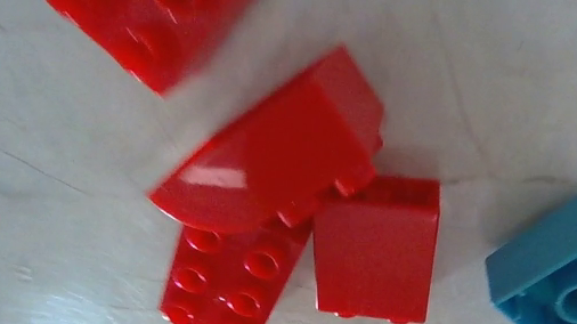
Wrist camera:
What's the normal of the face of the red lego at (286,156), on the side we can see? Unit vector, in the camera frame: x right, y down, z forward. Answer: [-0.14, 0.42, -0.90]
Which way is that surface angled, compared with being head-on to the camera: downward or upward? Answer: downward
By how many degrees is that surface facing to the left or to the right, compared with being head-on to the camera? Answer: to the left by 9°
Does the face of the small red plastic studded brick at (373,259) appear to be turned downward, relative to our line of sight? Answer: yes
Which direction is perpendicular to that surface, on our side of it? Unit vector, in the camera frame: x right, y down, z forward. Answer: [-0.26, 0.43, -0.86]
